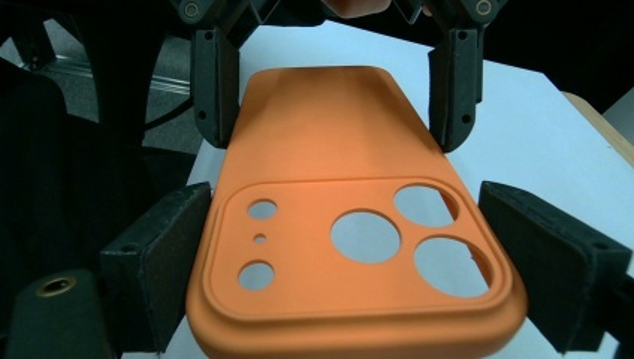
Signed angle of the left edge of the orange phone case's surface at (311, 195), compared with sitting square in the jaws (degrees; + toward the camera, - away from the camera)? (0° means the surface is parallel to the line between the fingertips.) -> 0
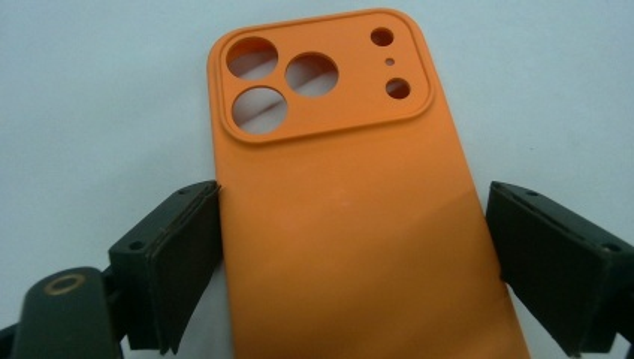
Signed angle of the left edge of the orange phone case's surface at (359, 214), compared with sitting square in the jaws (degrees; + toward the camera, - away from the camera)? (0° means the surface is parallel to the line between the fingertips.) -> -1
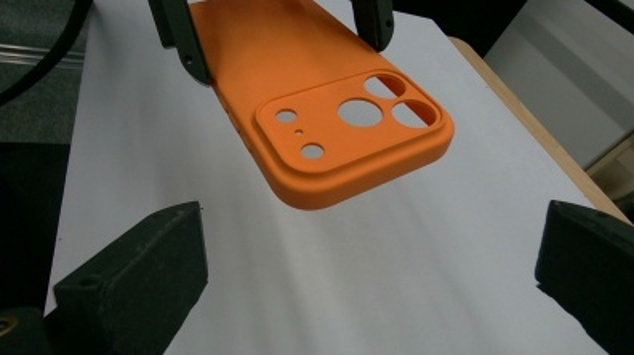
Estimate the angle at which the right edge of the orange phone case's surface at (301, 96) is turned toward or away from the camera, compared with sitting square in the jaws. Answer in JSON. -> {"direction": "away", "degrees": 2}
